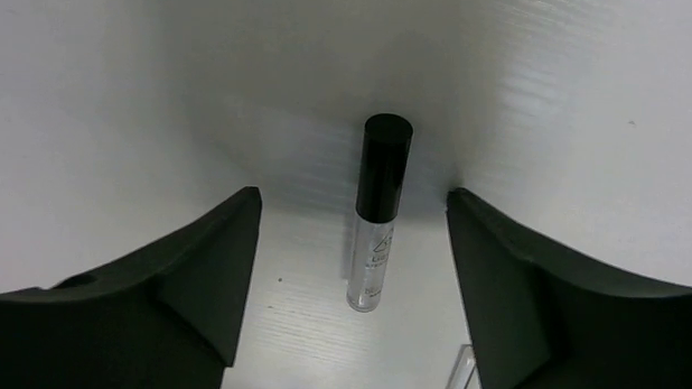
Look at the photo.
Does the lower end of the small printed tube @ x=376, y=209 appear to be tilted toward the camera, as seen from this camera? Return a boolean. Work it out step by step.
Ends: lower x=363, y=311; upper x=388, y=114
Axis, upper to lower (right, down, forward): x=-0.04, y=0.68, z=0.73
Result: false
